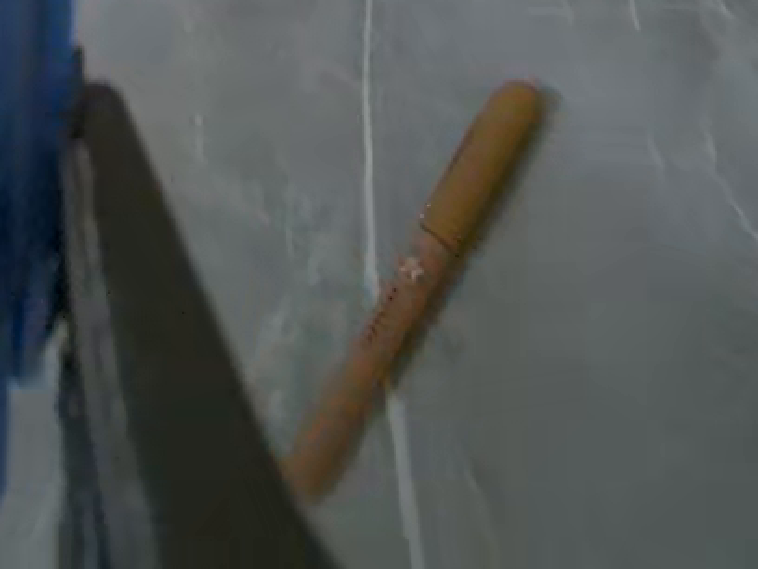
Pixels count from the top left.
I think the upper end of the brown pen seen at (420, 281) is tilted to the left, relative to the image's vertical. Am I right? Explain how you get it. Ends: upper (532, 82); lower (299, 497)
Result: nope
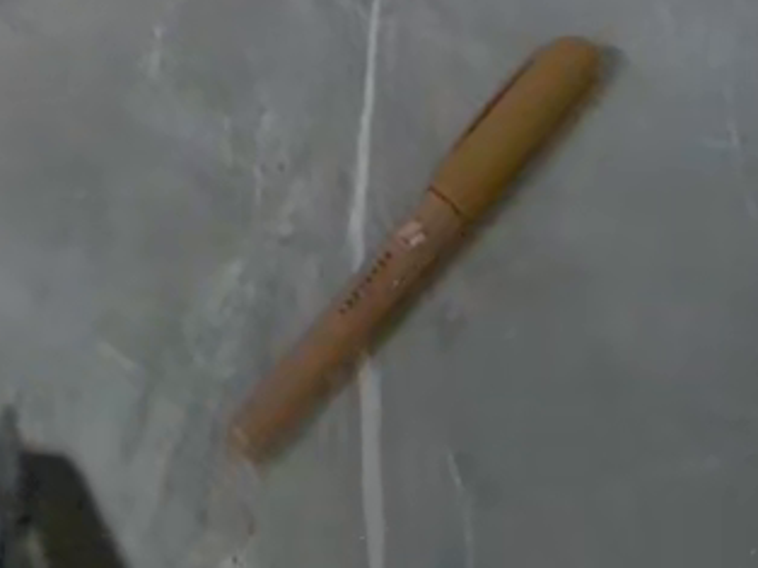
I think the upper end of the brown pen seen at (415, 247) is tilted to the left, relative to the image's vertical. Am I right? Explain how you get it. Ends: upper (587, 38); lower (242, 458)
Result: nope
